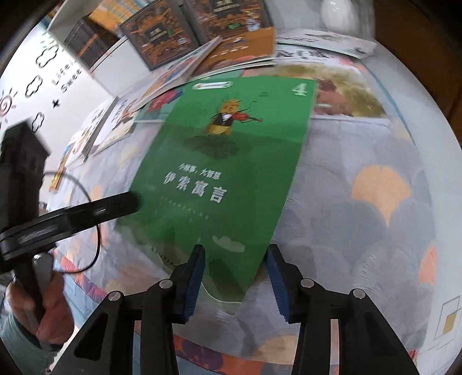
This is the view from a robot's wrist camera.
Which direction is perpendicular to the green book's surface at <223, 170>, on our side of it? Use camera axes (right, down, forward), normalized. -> [-0.36, -0.36, -0.86]
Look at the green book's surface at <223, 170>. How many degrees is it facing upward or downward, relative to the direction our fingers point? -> 32 deg up
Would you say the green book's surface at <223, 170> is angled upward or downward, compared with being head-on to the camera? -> up
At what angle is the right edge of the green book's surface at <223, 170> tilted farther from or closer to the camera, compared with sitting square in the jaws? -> 21 deg closer
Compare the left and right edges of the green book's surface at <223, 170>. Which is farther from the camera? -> left
